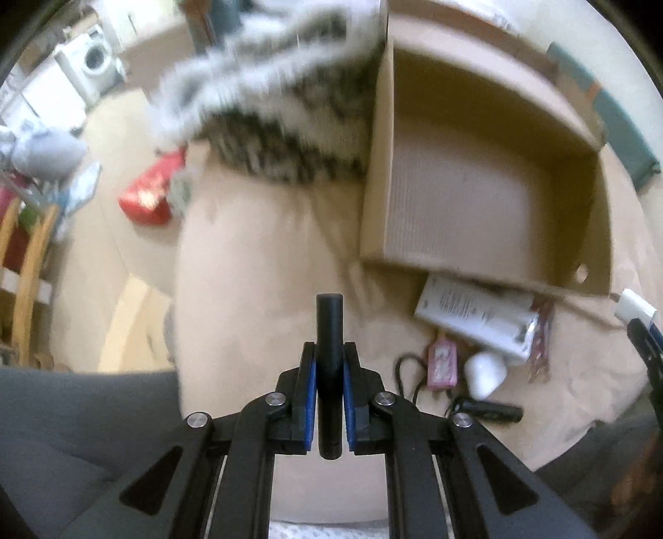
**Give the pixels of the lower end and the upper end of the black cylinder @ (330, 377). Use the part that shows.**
(331, 459) and (330, 293)

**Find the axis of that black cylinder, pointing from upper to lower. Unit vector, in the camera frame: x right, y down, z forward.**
(0.01, 1.00, -0.06)

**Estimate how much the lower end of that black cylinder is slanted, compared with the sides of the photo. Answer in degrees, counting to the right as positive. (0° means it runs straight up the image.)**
0

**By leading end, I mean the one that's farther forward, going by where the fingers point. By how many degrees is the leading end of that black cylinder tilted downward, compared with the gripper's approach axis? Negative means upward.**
-74

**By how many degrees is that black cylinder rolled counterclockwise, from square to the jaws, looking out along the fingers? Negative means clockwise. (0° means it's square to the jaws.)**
1

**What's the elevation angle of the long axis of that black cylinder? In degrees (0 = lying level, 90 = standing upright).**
16°

